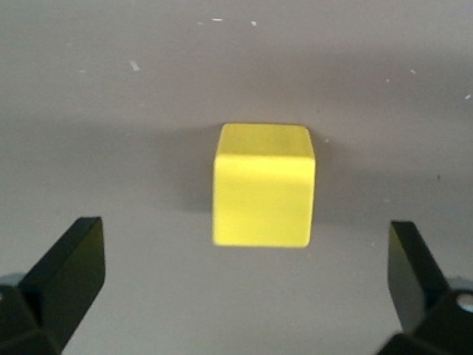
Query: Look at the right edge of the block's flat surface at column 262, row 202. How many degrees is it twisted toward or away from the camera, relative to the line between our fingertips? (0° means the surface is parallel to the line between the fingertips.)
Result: away from the camera by 1°
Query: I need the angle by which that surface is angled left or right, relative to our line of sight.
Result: 0°
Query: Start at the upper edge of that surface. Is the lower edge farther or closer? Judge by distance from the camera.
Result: farther
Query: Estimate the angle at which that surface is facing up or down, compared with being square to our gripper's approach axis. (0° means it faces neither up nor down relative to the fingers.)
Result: down by 3°
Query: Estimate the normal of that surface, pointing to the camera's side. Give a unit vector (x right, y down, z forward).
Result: x=-0.06, y=0.41, z=-0.91
